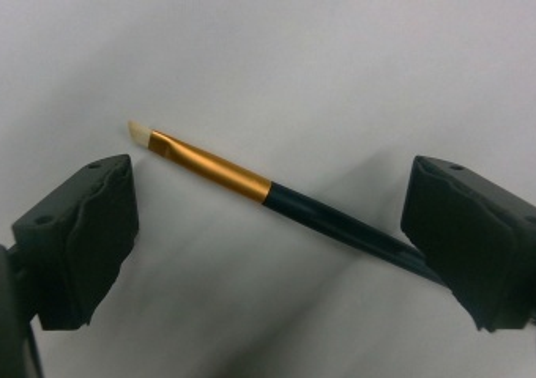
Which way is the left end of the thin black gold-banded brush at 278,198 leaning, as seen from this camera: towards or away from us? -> towards us
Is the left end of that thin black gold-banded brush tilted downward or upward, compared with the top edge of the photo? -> upward
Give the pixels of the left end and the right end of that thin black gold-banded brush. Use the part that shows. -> 127,128 and 444,275
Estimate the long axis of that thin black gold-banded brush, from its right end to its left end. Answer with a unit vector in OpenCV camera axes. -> [-0.89, -0.41, -0.19]
